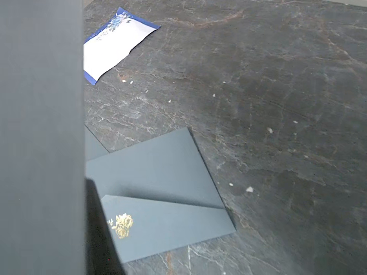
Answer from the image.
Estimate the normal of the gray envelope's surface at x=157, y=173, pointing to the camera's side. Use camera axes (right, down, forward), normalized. (-0.13, -0.51, -0.85)
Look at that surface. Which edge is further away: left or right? the left edge
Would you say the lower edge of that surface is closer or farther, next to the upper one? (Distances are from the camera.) closer
